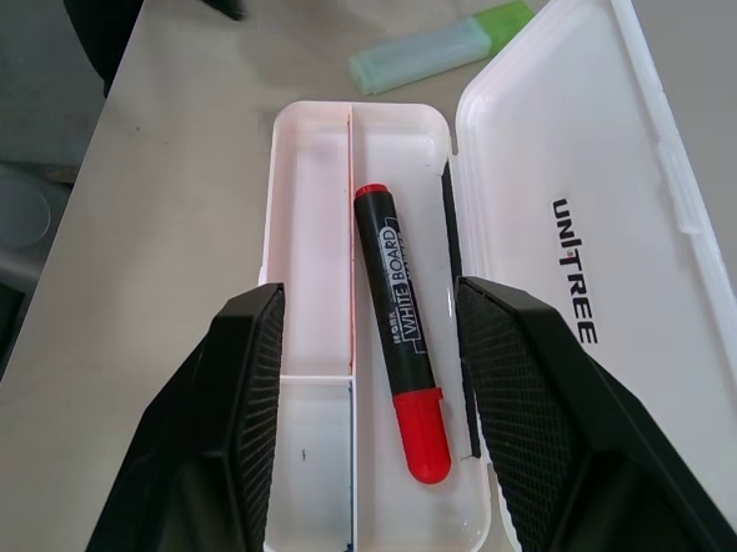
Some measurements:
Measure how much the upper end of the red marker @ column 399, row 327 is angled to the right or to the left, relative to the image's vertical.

12° left.

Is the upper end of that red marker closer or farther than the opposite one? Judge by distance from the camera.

Farther.

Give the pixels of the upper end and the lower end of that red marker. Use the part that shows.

column 369, row 184 and column 433, row 484

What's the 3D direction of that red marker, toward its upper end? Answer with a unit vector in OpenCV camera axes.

[-0.19, -0.95, 0.27]

